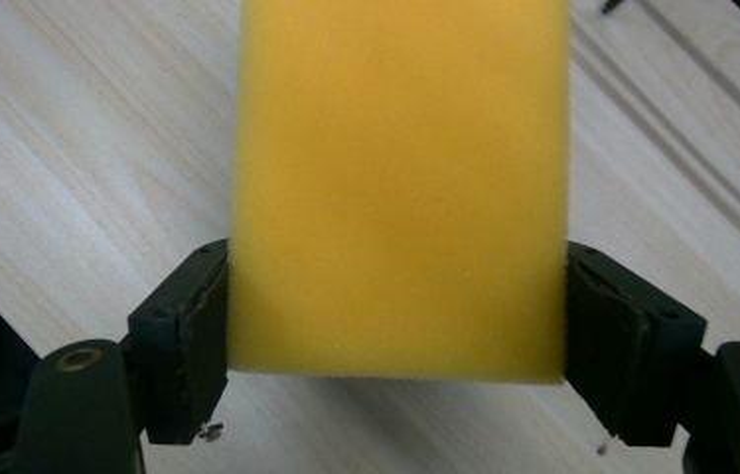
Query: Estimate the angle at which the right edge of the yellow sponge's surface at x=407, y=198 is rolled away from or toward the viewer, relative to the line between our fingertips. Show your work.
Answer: Normal (right, down, forward): [0.02, -0.01, -1.00]
Line between the fingertips: [1.00, 0.01, 0.04]
Result: 1 degree toward
